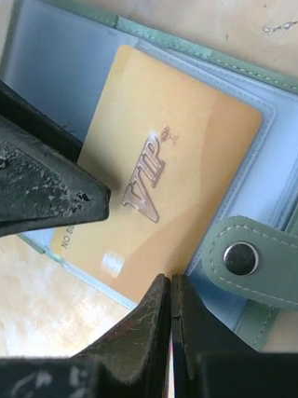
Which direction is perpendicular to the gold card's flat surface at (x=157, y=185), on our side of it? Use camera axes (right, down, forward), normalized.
[-0.42, 0.10, -0.90]
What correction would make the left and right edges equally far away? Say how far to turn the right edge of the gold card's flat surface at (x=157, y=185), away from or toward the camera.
turn it 23 degrees away from the camera
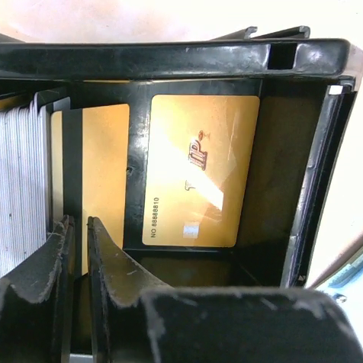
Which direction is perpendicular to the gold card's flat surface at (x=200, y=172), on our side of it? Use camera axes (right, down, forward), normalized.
[0.18, 0.31, -0.93]
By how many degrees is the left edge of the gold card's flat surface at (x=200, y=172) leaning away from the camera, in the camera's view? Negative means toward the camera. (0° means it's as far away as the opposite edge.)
-14
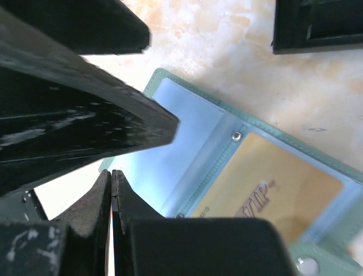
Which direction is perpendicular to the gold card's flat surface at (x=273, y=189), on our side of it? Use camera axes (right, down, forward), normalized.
[-0.34, -0.10, -0.94]
